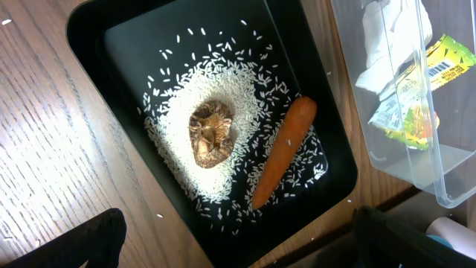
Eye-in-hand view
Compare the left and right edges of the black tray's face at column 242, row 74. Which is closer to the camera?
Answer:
The left edge.
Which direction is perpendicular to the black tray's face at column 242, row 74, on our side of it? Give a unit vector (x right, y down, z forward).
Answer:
[0.31, 0.17, -0.93]
